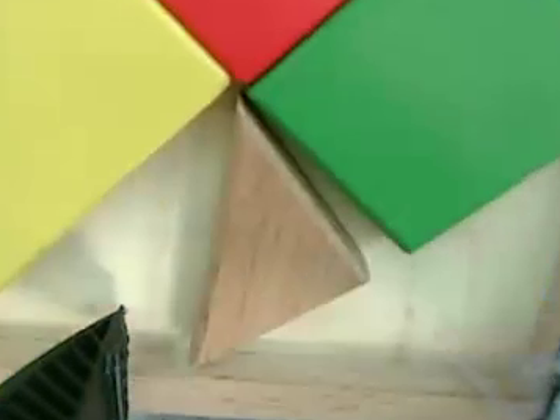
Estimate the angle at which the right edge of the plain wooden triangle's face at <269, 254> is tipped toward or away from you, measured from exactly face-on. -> 1° toward
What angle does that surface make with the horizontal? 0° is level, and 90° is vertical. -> 2°
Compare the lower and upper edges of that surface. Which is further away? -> lower
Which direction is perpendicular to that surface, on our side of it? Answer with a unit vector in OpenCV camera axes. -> (0.00, 0.48, -0.88)
